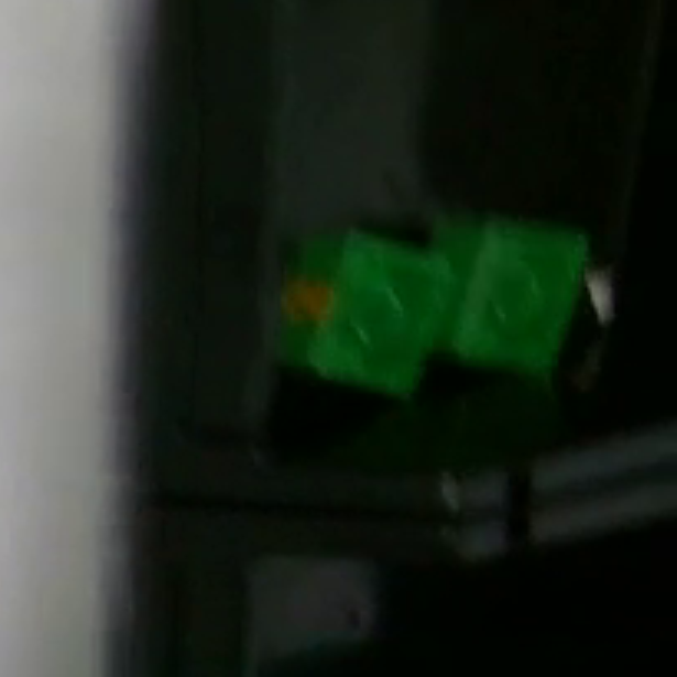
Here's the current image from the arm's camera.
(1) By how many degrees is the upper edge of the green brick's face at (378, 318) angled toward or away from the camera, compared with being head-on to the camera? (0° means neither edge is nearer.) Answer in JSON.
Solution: {"direction": "toward", "degrees": 4}
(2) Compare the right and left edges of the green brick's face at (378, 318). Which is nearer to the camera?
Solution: left
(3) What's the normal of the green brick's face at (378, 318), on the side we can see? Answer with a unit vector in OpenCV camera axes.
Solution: [0.59, 0.07, -0.81]
